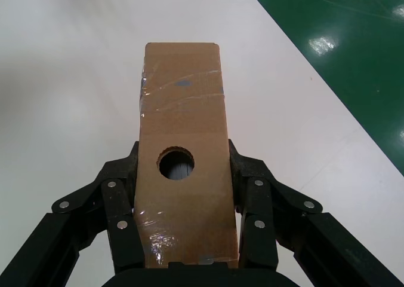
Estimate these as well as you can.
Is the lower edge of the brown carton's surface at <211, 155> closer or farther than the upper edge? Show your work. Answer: Normal (right, down, forward): x=0.11, y=-0.42, z=-0.90
Result: closer
